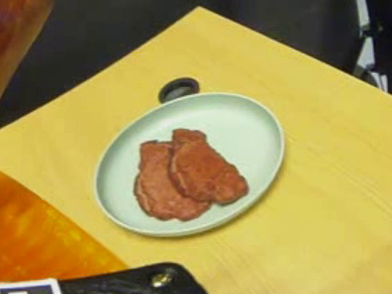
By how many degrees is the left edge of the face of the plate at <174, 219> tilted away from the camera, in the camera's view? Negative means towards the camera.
15
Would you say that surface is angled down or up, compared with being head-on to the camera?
Up.
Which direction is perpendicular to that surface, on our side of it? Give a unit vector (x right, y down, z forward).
x=-0.23, y=-0.55, z=-0.80
